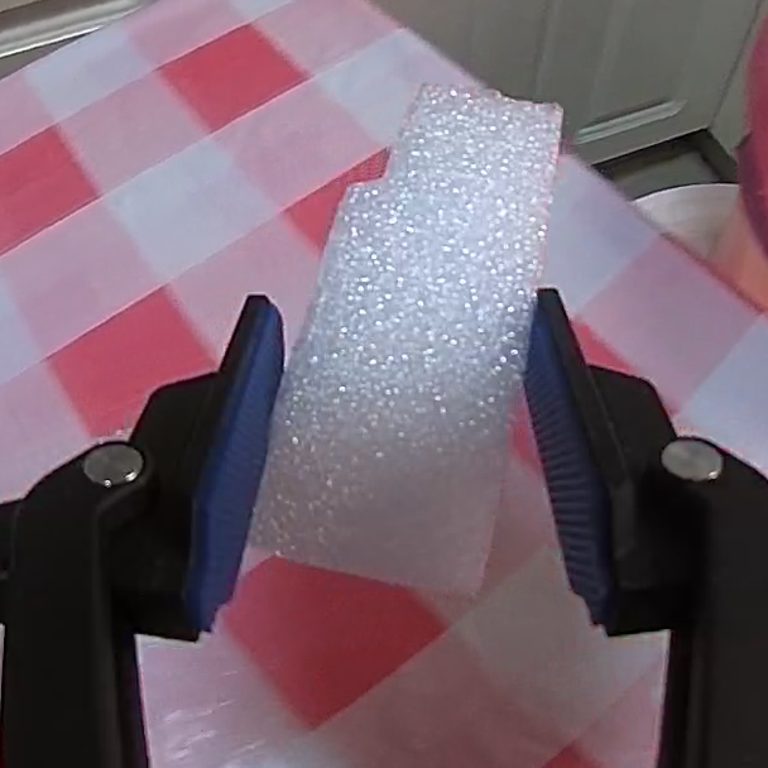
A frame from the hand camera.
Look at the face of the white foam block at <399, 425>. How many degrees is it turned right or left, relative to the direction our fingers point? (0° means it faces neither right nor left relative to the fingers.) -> right by 1 degree
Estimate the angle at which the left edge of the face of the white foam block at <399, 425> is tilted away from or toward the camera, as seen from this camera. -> toward by 1 degree
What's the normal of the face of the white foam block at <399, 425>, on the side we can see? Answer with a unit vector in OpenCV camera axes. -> x=0.00, y=-0.04, z=-1.00
